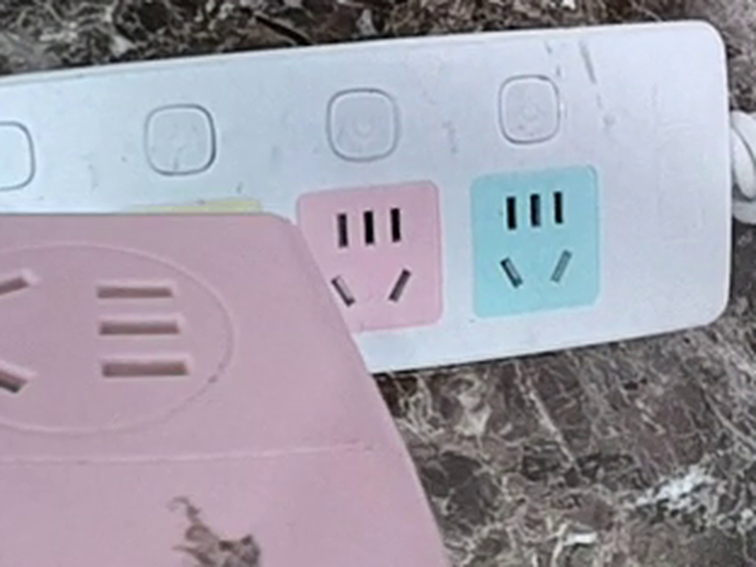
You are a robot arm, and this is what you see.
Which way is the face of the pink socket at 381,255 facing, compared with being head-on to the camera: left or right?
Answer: right
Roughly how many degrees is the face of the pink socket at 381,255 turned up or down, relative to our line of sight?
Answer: down by 11°
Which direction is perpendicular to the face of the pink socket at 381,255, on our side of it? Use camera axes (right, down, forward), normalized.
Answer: x=0.20, y=0.22, z=-0.95
